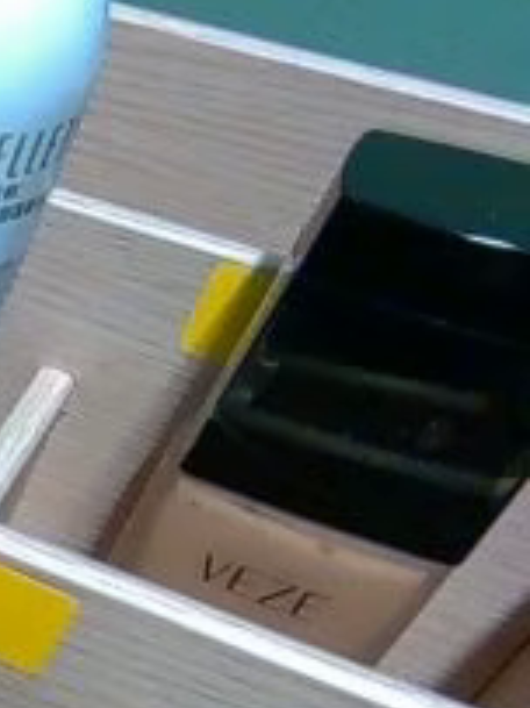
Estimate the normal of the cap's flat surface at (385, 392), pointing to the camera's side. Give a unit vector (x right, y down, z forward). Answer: x=-0.11, y=0.38, z=-0.92
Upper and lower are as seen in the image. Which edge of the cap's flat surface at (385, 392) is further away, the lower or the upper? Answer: The lower edge
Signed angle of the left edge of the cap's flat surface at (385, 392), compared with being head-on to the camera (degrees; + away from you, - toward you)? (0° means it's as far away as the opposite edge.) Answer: 4
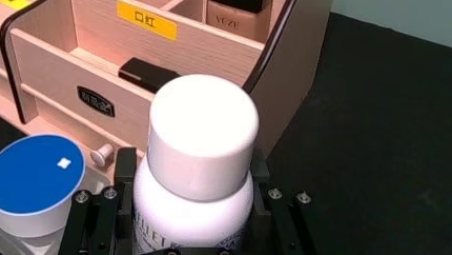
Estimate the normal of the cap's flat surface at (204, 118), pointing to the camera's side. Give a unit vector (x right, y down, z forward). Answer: x=0.11, y=-0.66, z=-0.74
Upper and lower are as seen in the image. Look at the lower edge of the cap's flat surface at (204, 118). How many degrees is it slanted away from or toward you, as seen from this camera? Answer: Toward me by 43°
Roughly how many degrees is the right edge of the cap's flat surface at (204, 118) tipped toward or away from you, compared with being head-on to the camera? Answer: Away from me by 6°
